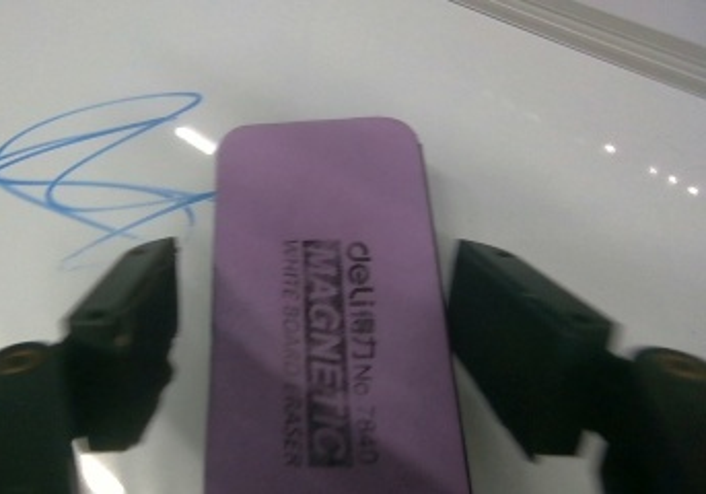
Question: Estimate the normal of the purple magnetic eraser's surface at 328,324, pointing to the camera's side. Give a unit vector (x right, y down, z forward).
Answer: (0.07, -0.34, -0.94)

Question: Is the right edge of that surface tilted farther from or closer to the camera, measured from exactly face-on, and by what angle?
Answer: 1 degree farther

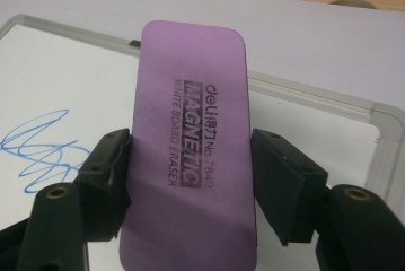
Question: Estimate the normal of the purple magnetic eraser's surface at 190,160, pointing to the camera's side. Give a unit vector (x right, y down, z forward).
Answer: (0.14, -0.27, -0.95)

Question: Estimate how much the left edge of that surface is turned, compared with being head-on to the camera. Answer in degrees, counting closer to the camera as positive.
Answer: 5

